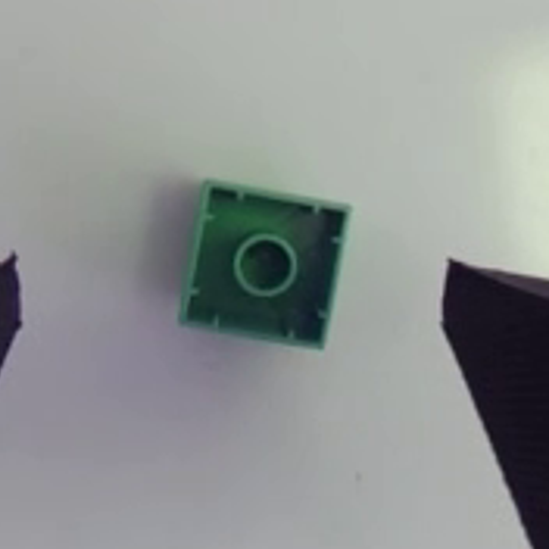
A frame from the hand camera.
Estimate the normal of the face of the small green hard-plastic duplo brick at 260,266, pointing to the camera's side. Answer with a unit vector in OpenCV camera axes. x=-0.07, y=0.14, z=-0.99
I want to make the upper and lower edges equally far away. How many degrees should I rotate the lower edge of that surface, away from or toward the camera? turn it 8° toward the camera
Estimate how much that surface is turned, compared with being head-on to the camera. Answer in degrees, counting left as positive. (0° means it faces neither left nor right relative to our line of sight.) 5
